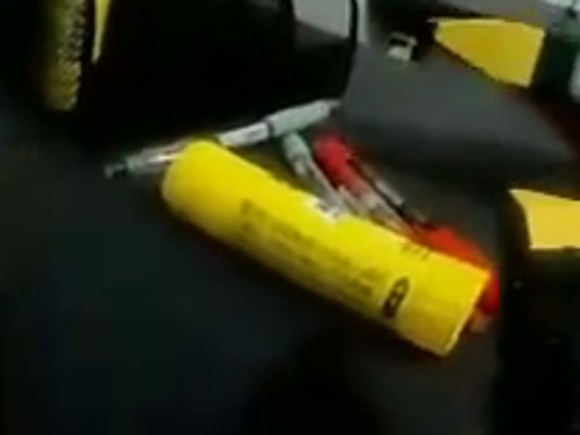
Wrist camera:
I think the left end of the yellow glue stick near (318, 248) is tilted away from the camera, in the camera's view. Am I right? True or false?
true
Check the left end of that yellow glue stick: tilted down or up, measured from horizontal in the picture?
up
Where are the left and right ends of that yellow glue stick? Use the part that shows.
(171, 164) and (470, 319)
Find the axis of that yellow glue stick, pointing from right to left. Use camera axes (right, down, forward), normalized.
(-0.81, -0.46, 0.36)
